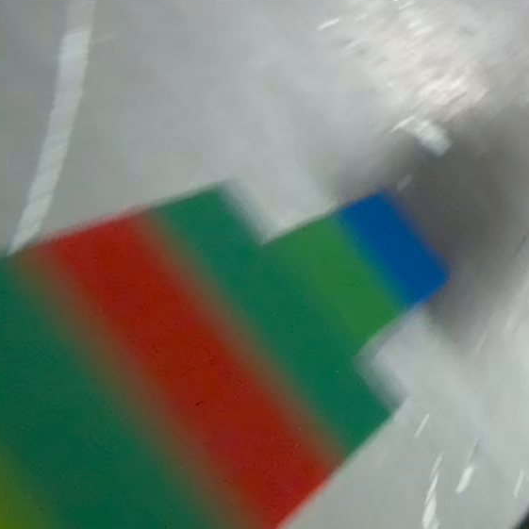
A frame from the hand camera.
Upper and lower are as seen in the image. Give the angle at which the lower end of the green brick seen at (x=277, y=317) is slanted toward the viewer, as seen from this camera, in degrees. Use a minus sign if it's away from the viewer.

0

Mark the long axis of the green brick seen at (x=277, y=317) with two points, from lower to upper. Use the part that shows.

(x=376, y=430) and (x=174, y=199)

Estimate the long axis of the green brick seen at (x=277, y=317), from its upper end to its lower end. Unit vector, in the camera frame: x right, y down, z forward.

[0.62, 0.78, -0.05]

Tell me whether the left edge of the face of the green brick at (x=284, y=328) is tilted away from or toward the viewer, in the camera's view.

toward the viewer

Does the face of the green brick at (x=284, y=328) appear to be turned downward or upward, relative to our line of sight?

upward

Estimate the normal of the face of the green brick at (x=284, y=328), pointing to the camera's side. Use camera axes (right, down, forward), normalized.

[0.57, -0.49, -0.66]

